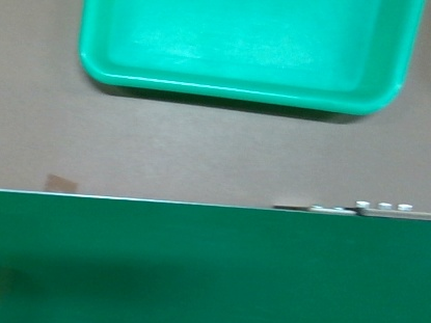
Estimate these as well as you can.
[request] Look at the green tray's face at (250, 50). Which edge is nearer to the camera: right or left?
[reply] The left edge.
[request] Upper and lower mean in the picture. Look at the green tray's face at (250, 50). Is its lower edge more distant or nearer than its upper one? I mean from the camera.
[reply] Nearer.
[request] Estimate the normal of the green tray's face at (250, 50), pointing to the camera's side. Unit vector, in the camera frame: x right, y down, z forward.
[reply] [0.17, -0.08, -0.98]
